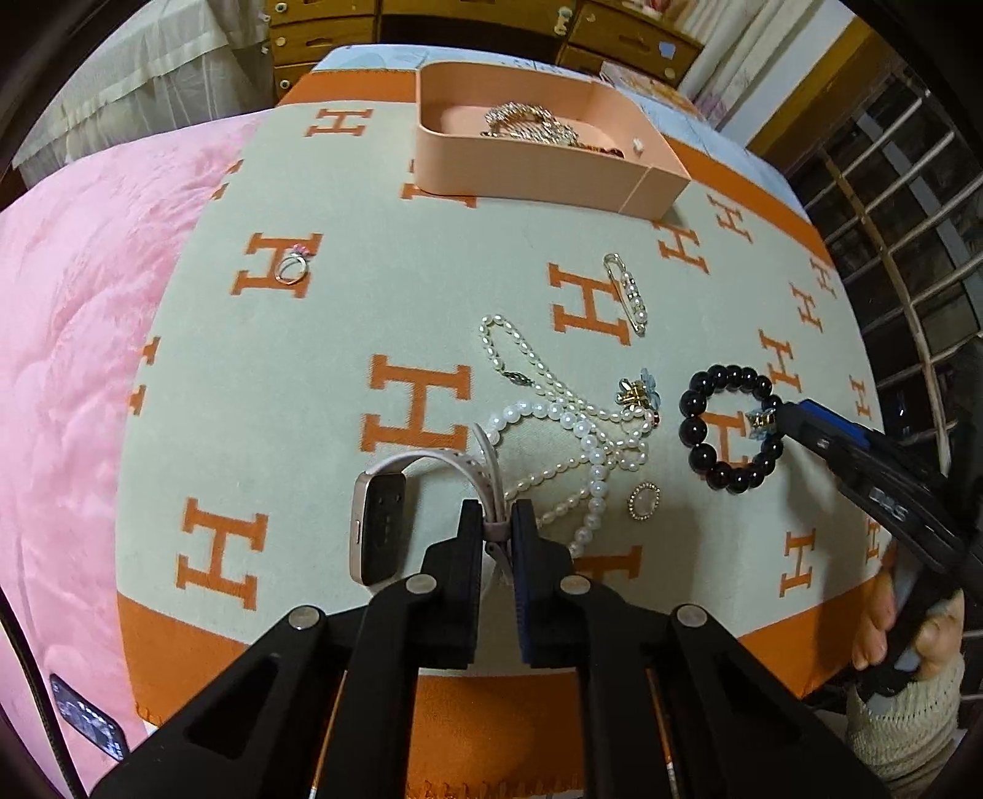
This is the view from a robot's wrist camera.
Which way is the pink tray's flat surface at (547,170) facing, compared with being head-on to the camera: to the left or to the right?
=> Right.
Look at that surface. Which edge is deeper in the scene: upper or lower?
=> Lower.
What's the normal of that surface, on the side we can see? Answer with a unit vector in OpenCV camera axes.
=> (0.12, 0.95, -0.29)
